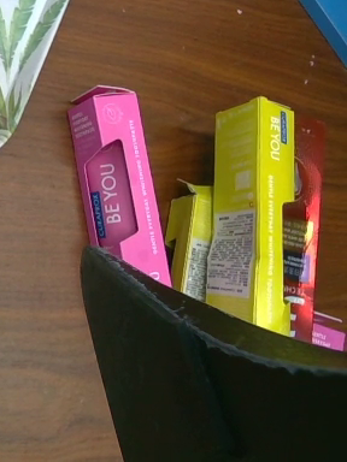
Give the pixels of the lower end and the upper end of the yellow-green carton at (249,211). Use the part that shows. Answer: (241,326) and (257,98)
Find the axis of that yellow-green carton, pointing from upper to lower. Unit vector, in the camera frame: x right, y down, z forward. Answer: [-0.12, 0.96, -0.23]
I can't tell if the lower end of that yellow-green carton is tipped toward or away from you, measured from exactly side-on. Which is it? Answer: Toward
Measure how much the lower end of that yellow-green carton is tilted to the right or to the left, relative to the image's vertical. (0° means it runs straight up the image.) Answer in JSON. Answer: {"direction": "left", "degrees": 4}
